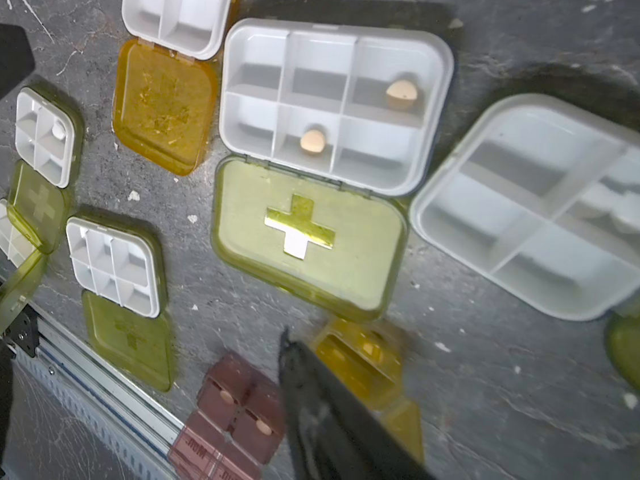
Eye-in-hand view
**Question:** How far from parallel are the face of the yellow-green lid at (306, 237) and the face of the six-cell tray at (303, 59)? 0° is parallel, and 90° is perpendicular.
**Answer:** 5 deg

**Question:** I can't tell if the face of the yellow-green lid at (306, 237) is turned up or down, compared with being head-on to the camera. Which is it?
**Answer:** Down

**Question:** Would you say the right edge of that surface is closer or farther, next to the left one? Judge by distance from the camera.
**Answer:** Closer

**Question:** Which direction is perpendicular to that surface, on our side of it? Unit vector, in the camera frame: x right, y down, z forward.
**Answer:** (-0.24, 0.52, -0.82)

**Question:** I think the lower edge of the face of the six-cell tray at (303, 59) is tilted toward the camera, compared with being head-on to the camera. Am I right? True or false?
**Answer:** False

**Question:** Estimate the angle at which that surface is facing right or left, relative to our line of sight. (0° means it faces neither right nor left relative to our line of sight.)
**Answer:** Left by 9 deg

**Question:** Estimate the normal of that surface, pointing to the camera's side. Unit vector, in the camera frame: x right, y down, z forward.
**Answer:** (-0.15, 0.53, -0.83)

